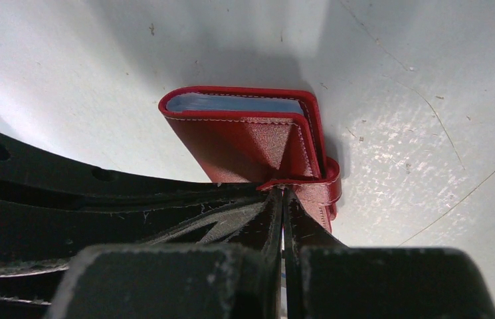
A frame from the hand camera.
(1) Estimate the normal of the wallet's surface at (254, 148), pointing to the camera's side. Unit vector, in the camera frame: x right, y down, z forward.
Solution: (-0.35, 0.75, -0.56)
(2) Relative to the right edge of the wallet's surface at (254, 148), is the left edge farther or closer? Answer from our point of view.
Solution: farther
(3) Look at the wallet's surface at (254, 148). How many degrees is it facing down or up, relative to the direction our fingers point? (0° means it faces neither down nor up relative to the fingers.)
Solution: 1 degree down
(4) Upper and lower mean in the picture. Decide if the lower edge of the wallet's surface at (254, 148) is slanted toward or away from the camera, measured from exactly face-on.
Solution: away from the camera
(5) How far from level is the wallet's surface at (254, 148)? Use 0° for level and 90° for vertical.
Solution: 5 degrees
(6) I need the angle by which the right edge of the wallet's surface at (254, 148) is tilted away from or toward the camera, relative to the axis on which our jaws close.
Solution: 16 degrees toward the camera
